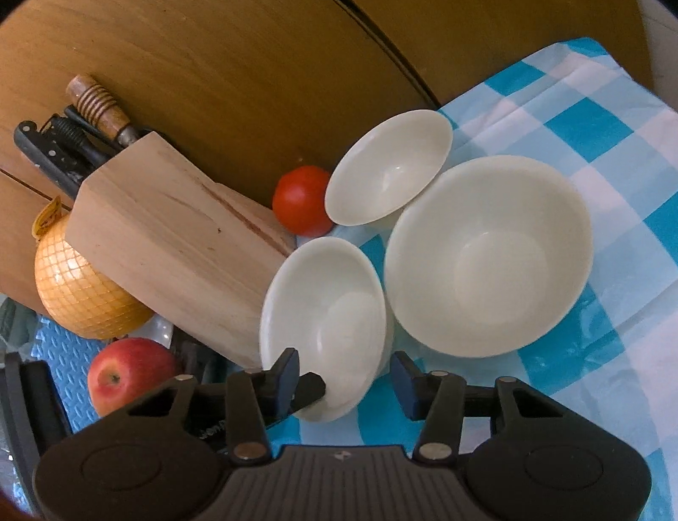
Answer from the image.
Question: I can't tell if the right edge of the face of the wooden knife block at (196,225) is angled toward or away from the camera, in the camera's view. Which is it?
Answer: away

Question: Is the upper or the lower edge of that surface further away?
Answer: upper

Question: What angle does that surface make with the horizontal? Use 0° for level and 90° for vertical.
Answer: 90 degrees

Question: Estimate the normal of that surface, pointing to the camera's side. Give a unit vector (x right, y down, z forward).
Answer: (0.75, -0.51, -0.42)

